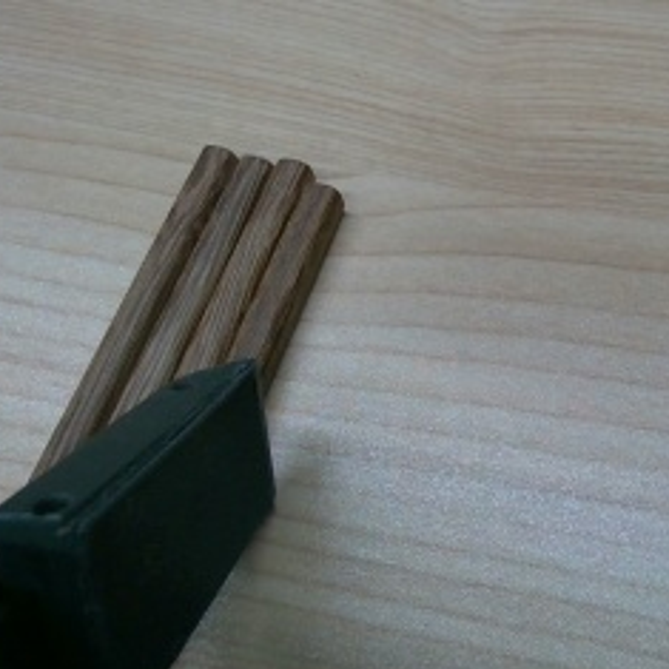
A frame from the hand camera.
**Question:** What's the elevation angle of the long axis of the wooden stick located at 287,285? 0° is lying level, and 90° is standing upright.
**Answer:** 0 degrees

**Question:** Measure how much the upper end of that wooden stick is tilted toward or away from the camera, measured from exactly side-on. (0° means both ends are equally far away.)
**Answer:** 23 degrees away from the camera

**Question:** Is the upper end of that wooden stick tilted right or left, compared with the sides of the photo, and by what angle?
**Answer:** 25 degrees right

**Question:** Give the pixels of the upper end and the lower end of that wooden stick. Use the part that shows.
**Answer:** 332,189 and 241,383

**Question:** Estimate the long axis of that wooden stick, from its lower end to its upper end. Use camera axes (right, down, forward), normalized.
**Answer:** [0.35, -0.87, 0.35]

